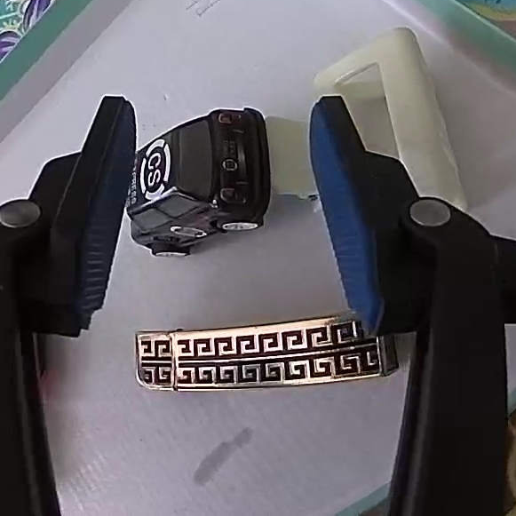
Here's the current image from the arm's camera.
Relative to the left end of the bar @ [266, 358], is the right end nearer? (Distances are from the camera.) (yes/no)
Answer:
yes
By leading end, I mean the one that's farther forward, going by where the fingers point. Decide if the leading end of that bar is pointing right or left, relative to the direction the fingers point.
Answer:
left
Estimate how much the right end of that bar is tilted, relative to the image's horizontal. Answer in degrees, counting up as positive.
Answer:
3
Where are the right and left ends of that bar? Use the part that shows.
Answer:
[396, 343] and [135, 358]
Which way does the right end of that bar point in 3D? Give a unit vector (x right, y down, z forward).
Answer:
[0.89, -0.13, -0.44]
